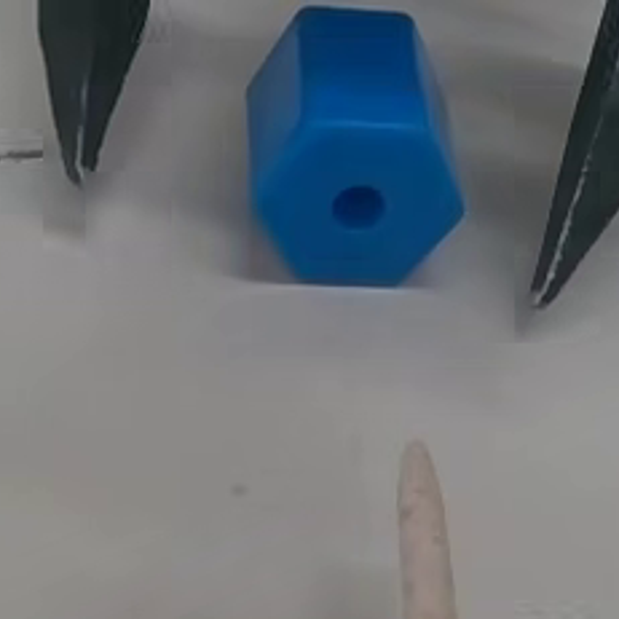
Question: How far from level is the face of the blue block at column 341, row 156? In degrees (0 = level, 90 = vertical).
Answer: 89 degrees

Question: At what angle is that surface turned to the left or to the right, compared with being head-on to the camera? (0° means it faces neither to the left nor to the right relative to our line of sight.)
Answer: To the right by 1 degree

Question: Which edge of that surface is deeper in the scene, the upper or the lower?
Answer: The lower edge

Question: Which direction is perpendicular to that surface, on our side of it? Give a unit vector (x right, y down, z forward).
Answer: x=0.00, y=0.65, z=-0.76

